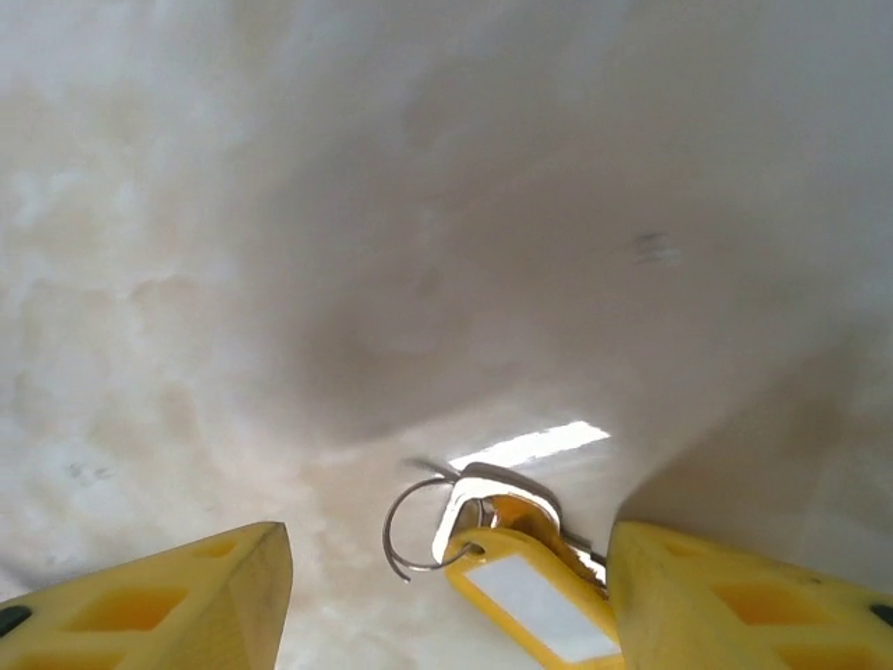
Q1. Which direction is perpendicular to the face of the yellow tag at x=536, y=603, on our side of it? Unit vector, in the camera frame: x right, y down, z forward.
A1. [-0.35, 0.39, -0.85]

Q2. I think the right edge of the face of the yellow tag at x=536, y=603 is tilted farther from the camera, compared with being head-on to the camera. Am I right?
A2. nope

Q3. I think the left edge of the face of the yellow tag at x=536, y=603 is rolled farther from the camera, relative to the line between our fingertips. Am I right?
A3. yep

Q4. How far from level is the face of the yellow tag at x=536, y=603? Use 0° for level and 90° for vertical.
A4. 1 deg

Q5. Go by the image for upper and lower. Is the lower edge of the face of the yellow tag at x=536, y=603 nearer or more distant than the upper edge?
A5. more distant

